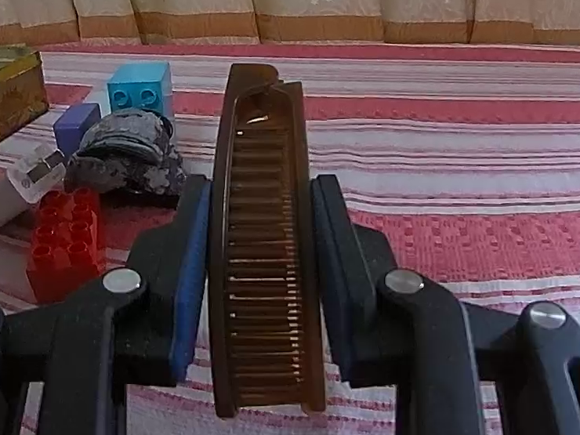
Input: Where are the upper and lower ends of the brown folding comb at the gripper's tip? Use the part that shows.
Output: column 258, row 63 and column 264, row 418
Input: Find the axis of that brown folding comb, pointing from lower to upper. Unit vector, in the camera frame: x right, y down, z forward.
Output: x=-0.05, y=-0.88, z=0.46
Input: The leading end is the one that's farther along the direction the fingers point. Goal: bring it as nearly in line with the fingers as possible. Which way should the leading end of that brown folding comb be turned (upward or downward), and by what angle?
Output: turn it 29 degrees down
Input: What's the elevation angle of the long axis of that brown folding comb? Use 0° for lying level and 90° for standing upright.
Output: 28 degrees
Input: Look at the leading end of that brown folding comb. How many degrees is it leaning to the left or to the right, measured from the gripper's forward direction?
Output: 1 degree left
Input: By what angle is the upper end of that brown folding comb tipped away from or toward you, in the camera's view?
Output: 29 degrees away
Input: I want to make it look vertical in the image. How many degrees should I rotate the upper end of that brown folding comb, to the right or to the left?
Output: turn it 1 degree right
